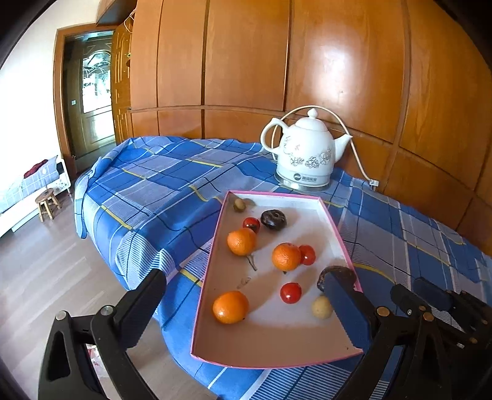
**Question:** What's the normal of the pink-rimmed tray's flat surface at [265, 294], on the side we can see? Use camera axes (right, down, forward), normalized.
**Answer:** x=0.05, y=-0.85, z=-0.52

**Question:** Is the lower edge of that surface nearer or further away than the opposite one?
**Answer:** Nearer

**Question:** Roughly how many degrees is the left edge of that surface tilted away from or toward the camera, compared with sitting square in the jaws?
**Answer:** Toward by 2 deg

